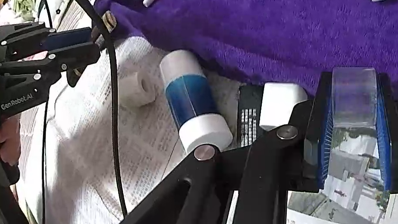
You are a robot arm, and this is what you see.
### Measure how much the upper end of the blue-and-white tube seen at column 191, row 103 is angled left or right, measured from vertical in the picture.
left by 21°

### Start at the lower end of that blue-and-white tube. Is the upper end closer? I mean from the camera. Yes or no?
no

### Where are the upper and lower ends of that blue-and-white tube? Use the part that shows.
column 174, row 51 and column 213, row 154

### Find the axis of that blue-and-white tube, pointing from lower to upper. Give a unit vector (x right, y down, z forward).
[-0.32, -0.82, 0.48]

